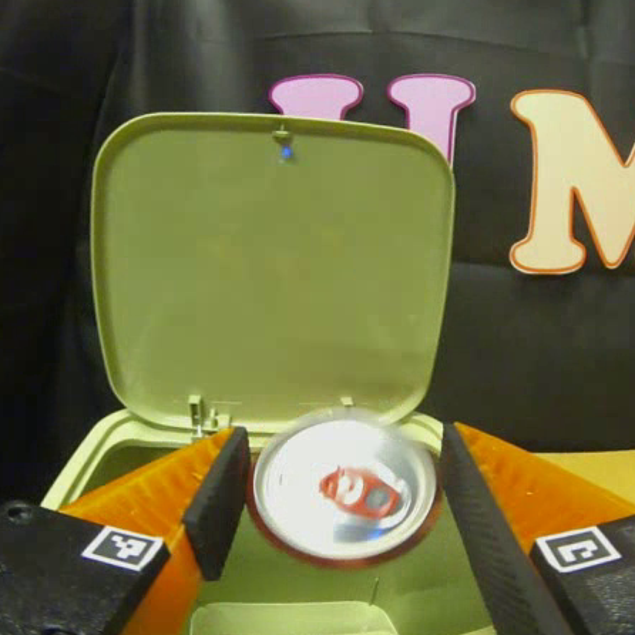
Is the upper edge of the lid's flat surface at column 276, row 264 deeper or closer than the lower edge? Closer.
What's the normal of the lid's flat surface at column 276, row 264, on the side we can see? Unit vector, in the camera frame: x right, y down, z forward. (0.16, 0.41, -0.90)
